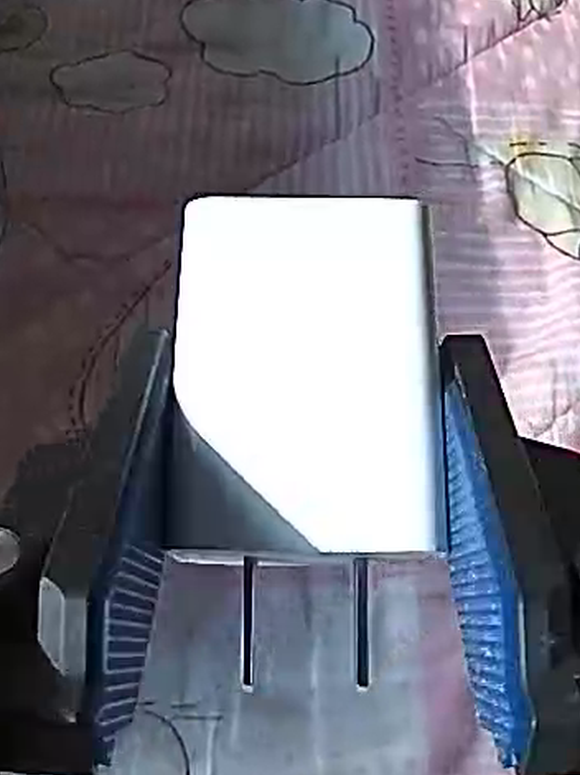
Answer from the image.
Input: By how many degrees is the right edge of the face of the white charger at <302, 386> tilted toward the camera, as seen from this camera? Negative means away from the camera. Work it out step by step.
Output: Normal (right, down, forward): x=-0.03, y=-0.20, z=-0.98
Result: 1
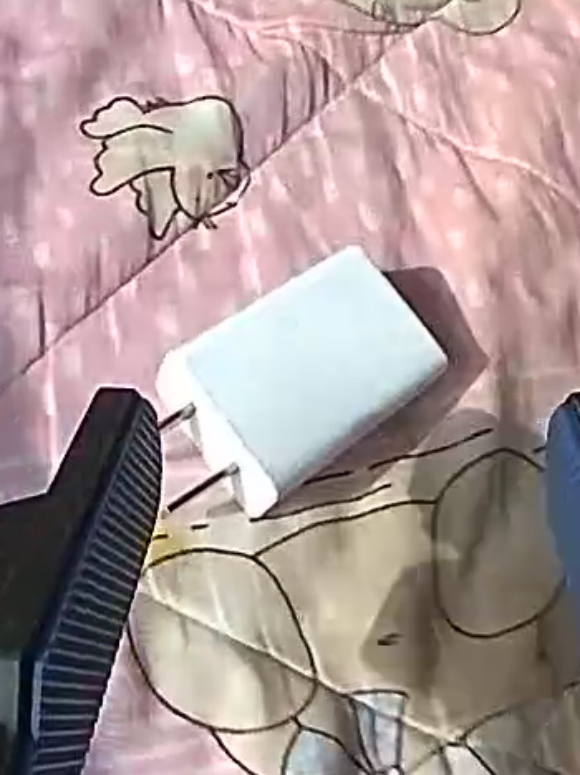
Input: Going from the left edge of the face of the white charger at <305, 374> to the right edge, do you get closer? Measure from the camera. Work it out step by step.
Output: Normal (right, down, forward): x=0.25, y=-0.34, z=-0.91
Result: no
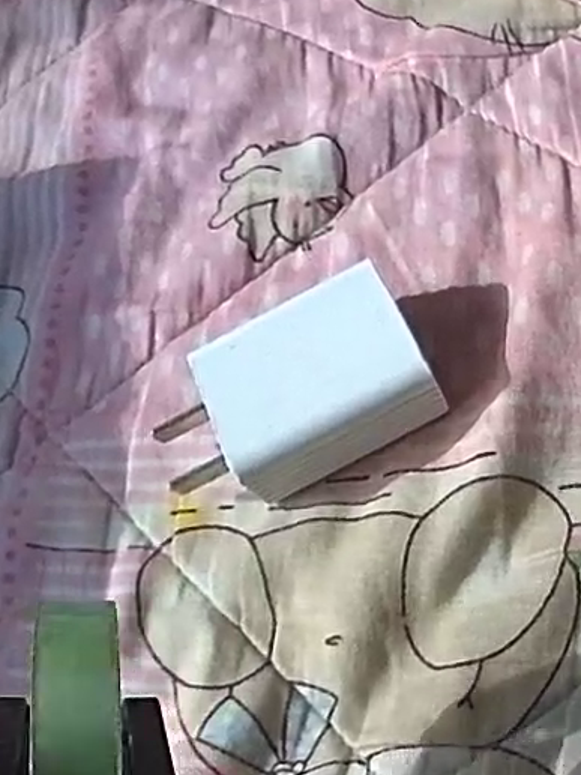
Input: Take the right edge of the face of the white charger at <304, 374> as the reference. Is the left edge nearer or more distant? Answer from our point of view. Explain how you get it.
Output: Normal (right, down, forward): x=-0.33, y=-0.38, z=-0.87
Result: more distant
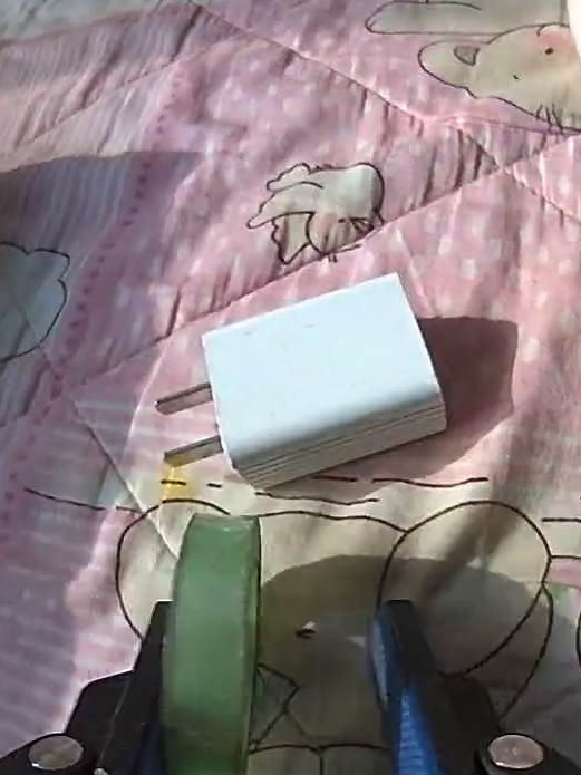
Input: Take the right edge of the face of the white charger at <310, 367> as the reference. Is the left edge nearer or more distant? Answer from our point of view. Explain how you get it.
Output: Normal (right, down, forward): x=-0.25, y=-0.42, z=-0.87
Result: more distant
